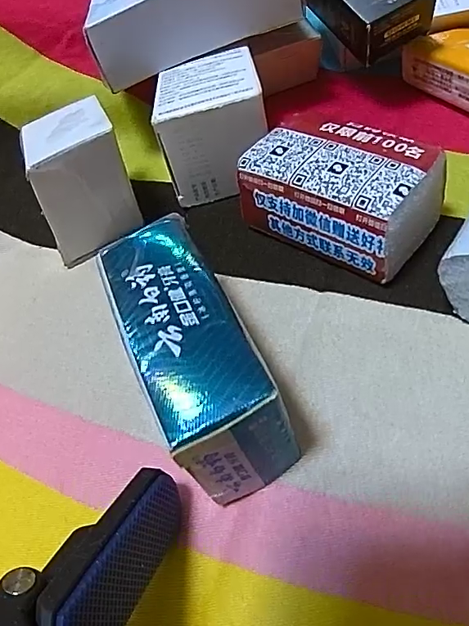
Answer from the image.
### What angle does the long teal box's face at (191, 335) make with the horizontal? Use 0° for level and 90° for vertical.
0 degrees

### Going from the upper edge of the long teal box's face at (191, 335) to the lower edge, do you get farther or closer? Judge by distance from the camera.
closer

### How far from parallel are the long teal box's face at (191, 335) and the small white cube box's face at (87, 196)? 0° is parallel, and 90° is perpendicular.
87 degrees

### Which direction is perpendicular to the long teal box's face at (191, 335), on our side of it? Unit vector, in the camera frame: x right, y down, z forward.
x=-0.22, y=-0.61, z=-0.76

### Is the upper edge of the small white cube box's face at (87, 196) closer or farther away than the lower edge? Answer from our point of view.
closer

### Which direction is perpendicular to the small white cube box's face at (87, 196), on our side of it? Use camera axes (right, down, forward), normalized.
x=0.39, y=0.61, z=-0.69

